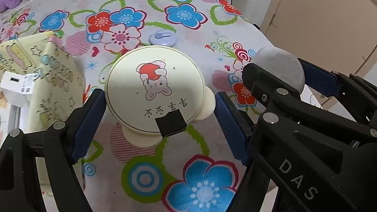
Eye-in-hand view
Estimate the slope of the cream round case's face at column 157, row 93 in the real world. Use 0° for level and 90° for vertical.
5°

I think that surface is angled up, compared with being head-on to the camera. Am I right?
yes

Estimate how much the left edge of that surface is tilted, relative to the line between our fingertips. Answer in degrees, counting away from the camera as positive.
-1

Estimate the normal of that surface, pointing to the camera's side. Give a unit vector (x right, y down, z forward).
x=0.18, y=-0.33, z=-0.93

